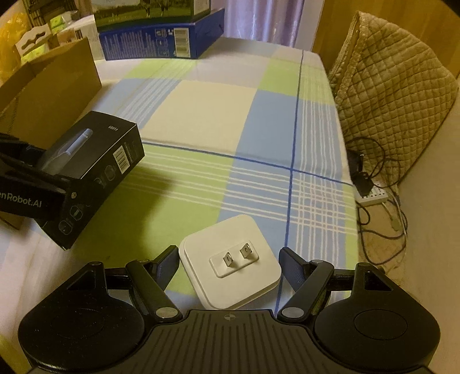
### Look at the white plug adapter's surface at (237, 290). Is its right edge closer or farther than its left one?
farther

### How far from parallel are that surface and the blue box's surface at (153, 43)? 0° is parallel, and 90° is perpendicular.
88 deg

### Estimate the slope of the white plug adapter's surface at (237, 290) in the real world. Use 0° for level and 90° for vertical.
5 deg

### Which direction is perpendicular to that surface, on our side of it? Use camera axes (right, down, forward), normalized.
(0.13, -0.54, -0.83)

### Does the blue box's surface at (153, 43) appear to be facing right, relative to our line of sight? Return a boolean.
false

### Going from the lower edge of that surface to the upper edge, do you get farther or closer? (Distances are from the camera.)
closer

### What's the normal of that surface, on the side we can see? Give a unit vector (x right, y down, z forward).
(-0.25, 0.81, -0.52)

